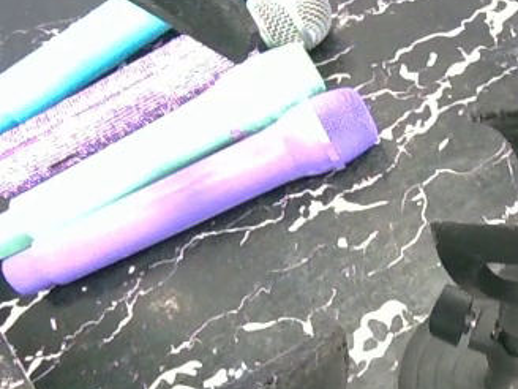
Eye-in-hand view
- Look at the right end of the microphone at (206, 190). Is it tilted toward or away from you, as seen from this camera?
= Toward.
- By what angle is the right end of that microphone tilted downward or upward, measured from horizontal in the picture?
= Up by 26°.
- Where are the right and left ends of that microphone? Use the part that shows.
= (368, 110) and (11, 285)
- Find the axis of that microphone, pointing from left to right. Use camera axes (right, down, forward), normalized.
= x=0.86, y=-0.46, z=-0.20
